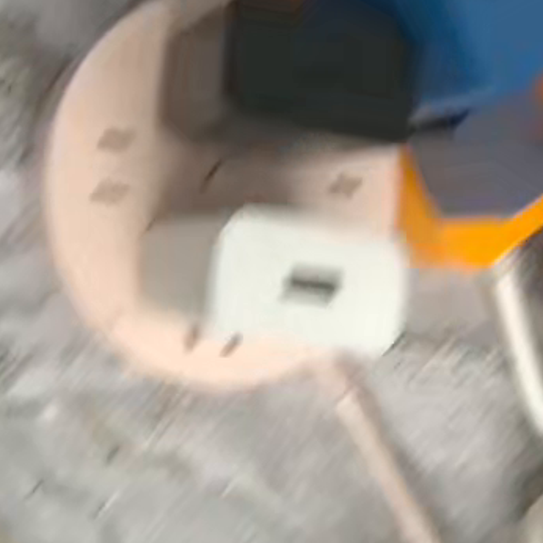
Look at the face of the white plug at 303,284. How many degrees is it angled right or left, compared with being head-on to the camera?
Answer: Right by 24 deg
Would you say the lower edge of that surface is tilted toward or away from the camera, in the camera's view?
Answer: Away
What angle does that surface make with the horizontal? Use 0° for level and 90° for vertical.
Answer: 8 deg
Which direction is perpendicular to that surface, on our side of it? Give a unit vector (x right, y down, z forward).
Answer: x=0.37, y=0.15, z=-0.92
